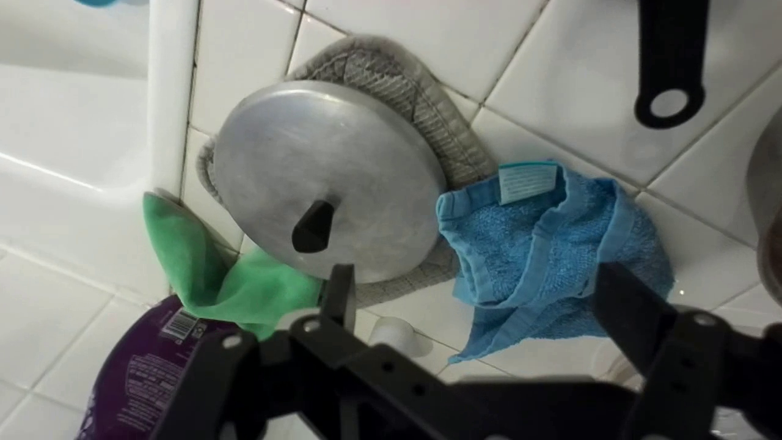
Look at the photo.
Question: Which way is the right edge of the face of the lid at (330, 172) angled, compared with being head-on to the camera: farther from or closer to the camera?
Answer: Closer

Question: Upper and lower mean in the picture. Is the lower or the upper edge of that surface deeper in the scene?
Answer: The lower edge

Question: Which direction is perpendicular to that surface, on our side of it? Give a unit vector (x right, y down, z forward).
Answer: [-0.21, 0.62, -0.76]

